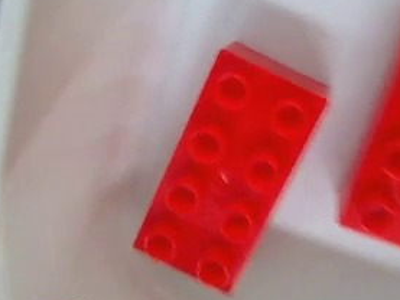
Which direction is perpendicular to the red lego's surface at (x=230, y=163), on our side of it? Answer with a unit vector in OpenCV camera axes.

(-0.17, 0.32, -0.93)

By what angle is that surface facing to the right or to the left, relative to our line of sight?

7 degrees left.

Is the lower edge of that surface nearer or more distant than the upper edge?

More distant.

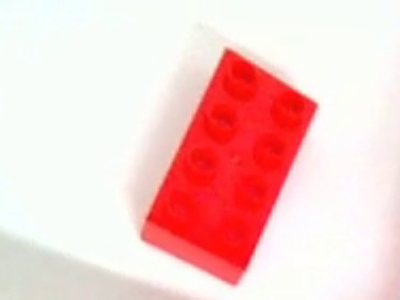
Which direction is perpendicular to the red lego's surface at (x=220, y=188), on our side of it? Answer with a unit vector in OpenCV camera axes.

(0.20, -0.34, -0.92)

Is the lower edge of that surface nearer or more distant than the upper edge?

Nearer.

